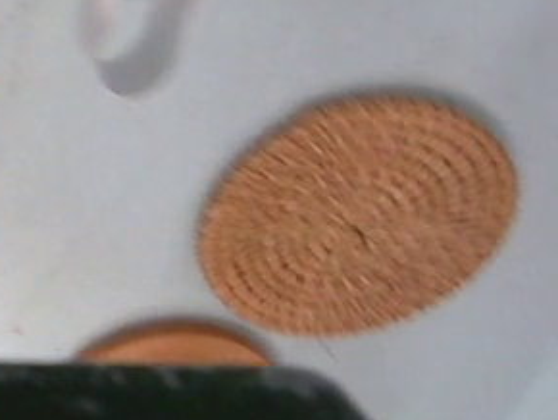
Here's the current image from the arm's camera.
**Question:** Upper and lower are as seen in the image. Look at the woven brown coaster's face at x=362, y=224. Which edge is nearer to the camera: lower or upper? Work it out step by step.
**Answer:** Normal (right, down, forward): (0.38, 0.56, -0.74)
Result: Upper

